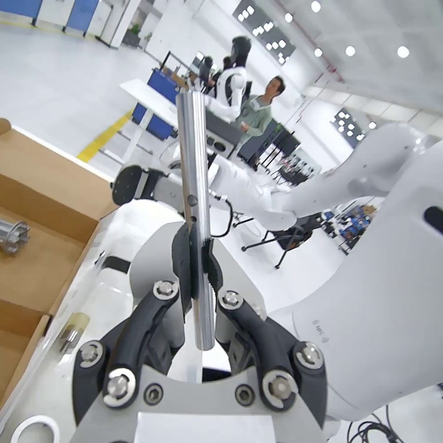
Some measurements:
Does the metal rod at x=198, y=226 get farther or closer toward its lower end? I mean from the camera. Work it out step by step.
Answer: Ends: lower x=206, y=350; upper x=190, y=91
Axis, upper to lower (right, down, forward): (0.04, 0.99, 0.13)
Result: farther
